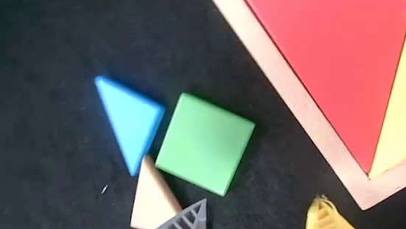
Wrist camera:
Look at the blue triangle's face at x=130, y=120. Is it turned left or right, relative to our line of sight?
left
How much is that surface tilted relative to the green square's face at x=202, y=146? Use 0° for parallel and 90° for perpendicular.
1°
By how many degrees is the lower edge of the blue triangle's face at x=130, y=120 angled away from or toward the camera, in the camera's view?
7° away
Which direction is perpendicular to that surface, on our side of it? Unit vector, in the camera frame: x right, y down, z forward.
[-0.25, 0.08, -0.97]
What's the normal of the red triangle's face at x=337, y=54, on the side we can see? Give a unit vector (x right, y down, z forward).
[-0.24, 0.05, -0.97]
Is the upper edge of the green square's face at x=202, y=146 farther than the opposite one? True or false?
false
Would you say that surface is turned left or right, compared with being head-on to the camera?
left
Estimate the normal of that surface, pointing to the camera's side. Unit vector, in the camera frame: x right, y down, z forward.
[-0.23, 0.07, -0.97]
